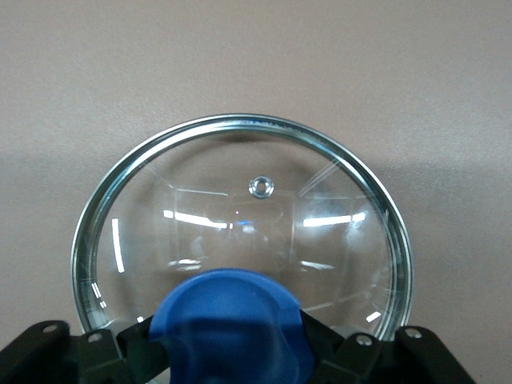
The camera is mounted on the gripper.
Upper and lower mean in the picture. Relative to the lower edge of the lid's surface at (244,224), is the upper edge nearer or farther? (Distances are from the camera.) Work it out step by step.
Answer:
Normal (right, down, forward): [0.01, 0.09, -1.00]
Result: Nearer
